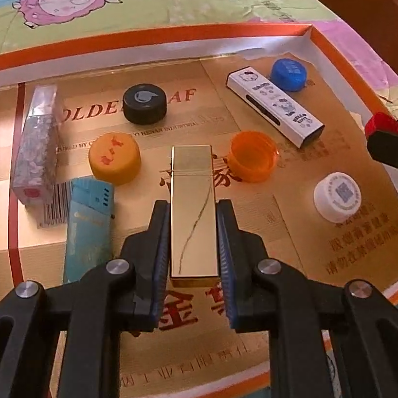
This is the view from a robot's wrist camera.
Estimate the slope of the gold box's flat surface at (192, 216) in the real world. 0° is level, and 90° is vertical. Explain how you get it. Normal (right, down, forward): x=0.05, y=-0.50, z=-0.86
Up: x=0.12, y=-0.46, z=-0.88
Result: 5°
